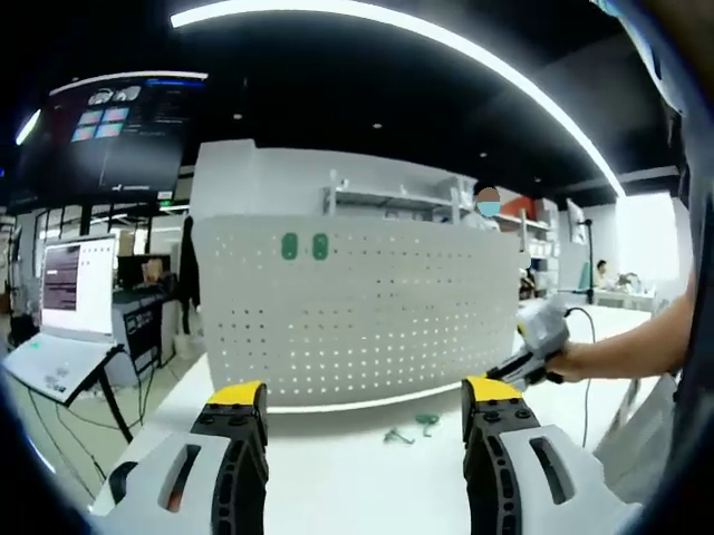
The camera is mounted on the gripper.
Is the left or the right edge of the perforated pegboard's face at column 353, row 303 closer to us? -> Left
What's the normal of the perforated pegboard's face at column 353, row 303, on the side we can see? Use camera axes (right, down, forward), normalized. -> x=0.24, y=0.02, z=-0.97
